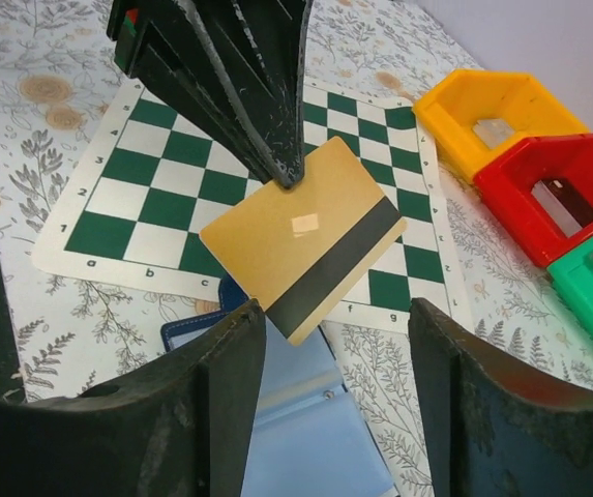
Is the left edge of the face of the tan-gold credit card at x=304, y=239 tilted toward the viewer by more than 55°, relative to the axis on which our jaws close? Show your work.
Normal (right, down, forward): (0.46, -0.20, -0.87)
Line between the fingertips: (0.99, -0.01, -0.10)
Result: no
